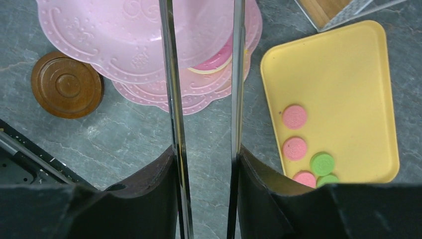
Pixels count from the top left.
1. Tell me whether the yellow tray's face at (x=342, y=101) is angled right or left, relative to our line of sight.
Right.
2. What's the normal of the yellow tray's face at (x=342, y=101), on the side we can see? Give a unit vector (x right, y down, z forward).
x=0.08, y=0.18, z=-0.98
